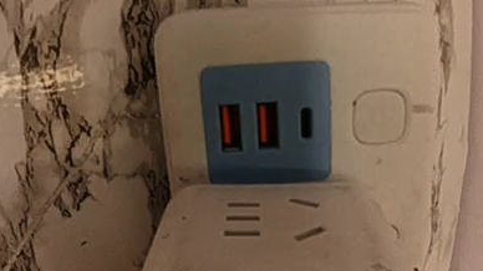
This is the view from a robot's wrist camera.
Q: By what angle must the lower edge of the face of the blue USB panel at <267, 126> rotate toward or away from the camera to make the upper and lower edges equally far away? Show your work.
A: Normal (right, down, forward): (-0.06, 0.29, -0.96)
Result: turn it 16 degrees toward the camera
